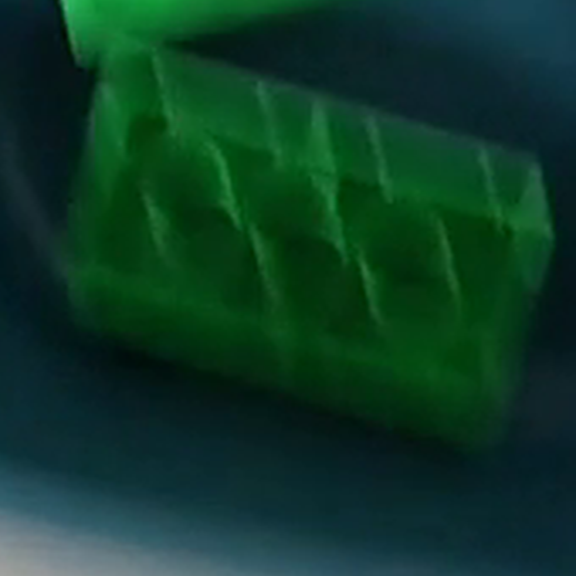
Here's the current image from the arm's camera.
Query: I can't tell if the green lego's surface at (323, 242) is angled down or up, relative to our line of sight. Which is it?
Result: Down
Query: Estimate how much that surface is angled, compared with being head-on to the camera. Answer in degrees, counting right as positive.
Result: -7
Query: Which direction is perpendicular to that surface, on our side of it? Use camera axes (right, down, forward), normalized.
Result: x=-0.14, y=0.20, z=-0.97
